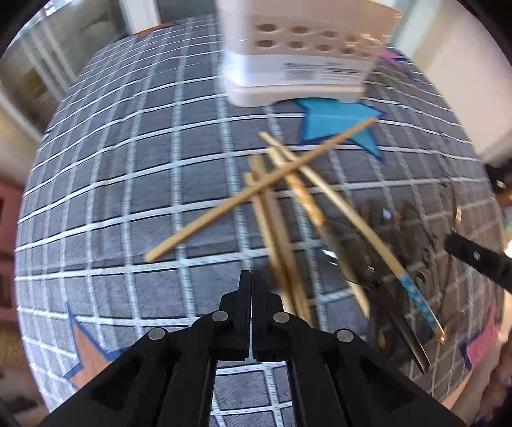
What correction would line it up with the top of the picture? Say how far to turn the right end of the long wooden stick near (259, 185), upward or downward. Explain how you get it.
Ends: right (376, 119); left (146, 261)
Result: Turn it downward by 32°.
